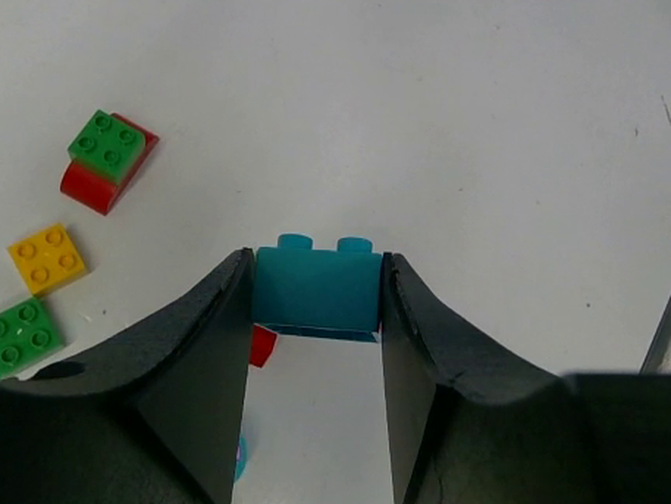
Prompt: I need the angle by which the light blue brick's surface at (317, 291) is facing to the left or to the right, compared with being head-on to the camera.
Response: Left by 7°

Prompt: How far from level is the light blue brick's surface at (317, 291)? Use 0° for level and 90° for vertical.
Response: 23°

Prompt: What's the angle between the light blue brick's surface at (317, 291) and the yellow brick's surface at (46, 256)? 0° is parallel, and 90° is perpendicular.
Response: 22°

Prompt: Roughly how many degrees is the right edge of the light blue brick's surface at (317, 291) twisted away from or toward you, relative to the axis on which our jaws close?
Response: Toward by 4°

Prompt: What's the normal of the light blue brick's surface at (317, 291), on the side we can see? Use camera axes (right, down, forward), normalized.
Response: (-0.08, -0.05, -0.99)

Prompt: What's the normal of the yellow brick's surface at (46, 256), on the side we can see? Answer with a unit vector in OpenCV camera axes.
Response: (0.27, -0.21, -0.94)

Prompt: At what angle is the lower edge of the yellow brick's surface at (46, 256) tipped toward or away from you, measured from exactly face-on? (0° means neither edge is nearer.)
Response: Toward by 12°

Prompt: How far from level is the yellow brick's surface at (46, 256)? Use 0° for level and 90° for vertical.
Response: 1°

